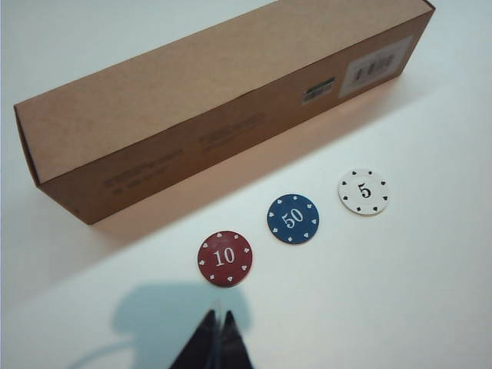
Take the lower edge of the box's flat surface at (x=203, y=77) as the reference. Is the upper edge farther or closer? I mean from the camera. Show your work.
Normal (right, down, forward): (-0.02, -0.41, -0.91)
Result: Farther

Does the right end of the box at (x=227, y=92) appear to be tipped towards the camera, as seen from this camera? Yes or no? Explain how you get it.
Ends: right (x=433, y=8); left (x=29, y=173)
Axis, left to right (right, down, forward): (0.89, -0.42, 0.17)
Result: No

